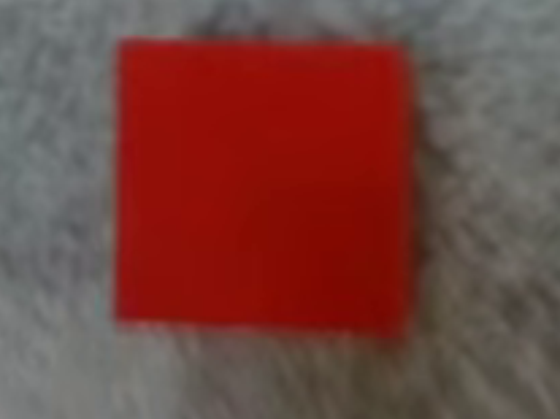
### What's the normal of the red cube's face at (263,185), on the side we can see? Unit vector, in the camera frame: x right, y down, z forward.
[-0.11, -0.02, -0.99]

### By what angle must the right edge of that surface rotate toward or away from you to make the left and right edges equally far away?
Turn it 7° away from me

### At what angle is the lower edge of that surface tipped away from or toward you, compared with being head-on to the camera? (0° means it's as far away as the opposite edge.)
2° toward

